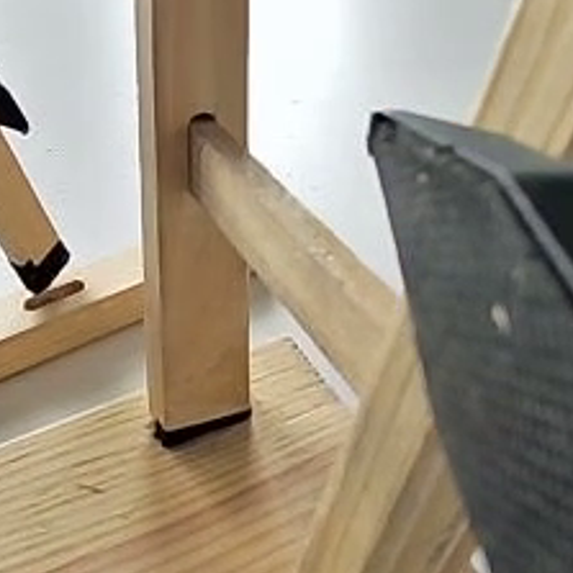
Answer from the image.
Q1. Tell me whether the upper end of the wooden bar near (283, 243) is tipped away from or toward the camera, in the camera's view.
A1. Away

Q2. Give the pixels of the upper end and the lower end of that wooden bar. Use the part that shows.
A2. (184, 132) and (394, 365)

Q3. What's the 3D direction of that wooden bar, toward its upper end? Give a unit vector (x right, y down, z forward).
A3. [-0.50, -0.58, 0.65]

